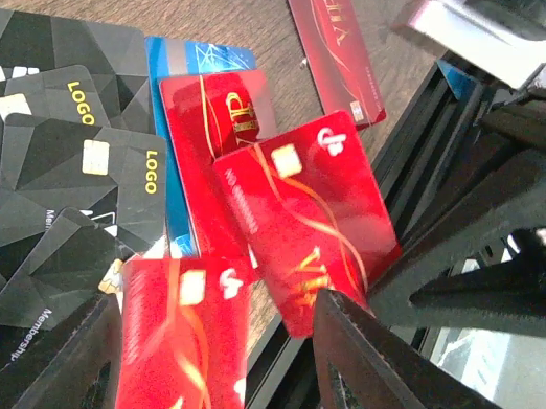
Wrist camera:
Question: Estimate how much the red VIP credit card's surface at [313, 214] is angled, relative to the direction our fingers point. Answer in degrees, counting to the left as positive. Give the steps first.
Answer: Normal (right, down, forward): x=-0.08, y=0.34, z=-0.94
Fingers: x=-0.12, y=-0.50, z=0.86
Result: 12

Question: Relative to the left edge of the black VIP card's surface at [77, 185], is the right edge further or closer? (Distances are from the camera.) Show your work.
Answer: Normal (right, down, forward): x=0.68, y=-0.08, z=-0.73
Result: further

